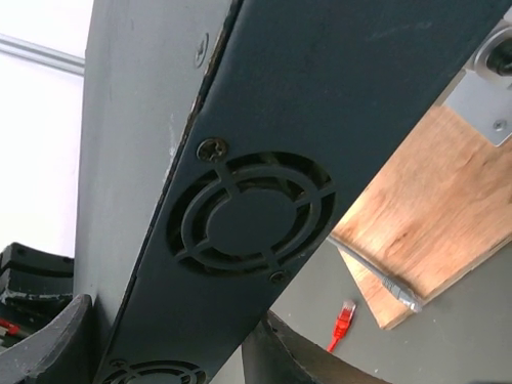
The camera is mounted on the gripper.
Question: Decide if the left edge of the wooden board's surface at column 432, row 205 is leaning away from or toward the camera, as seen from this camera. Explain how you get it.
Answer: Normal (right, down, forward): (-0.84, -0.20, -0.51)
Result: Away.

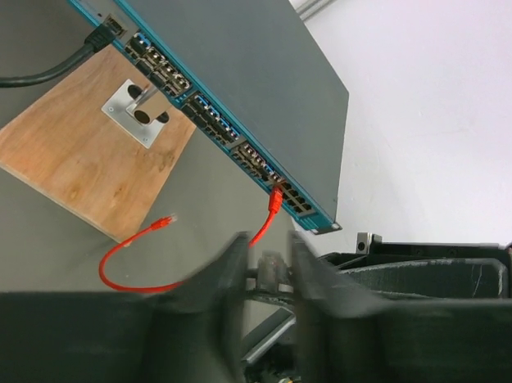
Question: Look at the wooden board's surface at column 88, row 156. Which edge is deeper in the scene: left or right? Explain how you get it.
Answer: Normal (right, down, forward): (0.75, -0.31, -0.59)
Result: Right.

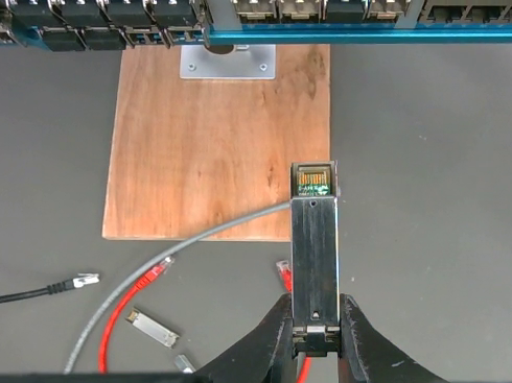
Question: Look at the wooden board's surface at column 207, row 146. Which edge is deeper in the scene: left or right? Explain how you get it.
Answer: Normal (right, down, forward): (-0.12, -0.31, -0.94)
Result: Left.

